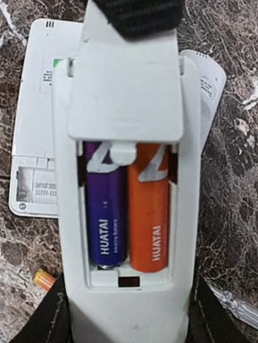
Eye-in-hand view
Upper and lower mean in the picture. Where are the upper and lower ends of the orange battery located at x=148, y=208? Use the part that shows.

x=147, y=143 and x=149, y=272

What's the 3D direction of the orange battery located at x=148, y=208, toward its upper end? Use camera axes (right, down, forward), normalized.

(-0.02, -0.98, -0.18)

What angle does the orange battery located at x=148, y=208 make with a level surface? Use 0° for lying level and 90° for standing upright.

18 deg

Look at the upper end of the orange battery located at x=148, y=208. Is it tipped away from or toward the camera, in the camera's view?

toward

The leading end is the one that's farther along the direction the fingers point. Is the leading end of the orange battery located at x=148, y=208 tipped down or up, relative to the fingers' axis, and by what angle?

up by 67 deg

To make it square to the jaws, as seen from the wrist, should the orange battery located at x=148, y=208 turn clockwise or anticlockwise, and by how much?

turn it clockwise by 1 deg

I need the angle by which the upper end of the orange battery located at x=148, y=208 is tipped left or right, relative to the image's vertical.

left by 1 deg

